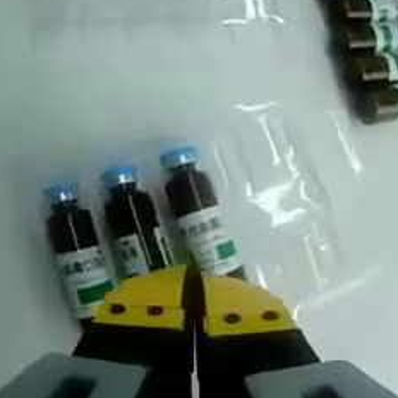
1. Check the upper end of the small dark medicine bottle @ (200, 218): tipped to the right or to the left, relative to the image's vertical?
to the left
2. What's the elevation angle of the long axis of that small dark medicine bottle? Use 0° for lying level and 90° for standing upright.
1 degree
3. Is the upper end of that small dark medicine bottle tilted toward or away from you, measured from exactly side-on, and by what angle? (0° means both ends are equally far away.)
2 degrees away from me
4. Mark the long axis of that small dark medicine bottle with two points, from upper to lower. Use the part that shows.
(173, 149) and (228, 285)
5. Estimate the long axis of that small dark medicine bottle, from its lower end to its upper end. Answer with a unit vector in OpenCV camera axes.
x=-0.37, y=-0.93, z=0.08
